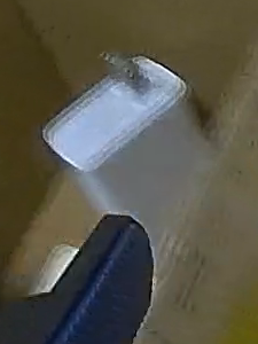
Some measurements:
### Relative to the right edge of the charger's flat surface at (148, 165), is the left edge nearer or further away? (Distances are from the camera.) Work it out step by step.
Normal (right, down, forward): x=0.43, y=0.54, z=-0.72
Result: nearer

